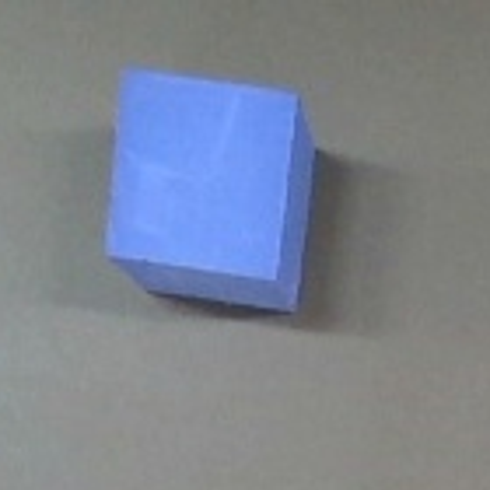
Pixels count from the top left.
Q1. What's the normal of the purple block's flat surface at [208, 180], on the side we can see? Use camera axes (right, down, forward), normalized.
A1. (-0.12, -0.20, -0.97)

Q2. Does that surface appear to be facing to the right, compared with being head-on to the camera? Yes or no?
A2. No

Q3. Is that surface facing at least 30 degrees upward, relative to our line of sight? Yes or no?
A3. No

